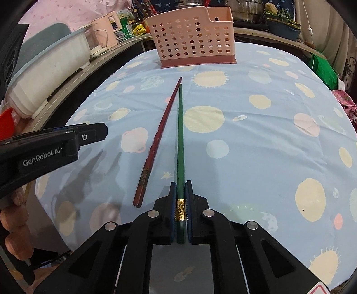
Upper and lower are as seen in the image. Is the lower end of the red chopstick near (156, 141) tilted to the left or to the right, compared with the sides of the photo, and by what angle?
to the left by 19°
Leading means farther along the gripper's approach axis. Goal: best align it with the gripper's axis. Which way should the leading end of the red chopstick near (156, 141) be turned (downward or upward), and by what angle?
turn it downward by 42°
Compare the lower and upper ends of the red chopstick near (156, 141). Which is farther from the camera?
the upper end
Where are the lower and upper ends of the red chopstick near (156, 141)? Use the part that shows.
(136, 207) and (181, 77)
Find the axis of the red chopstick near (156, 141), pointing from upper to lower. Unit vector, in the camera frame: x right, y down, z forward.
x=-0.19, y=0.81, z=-0.56
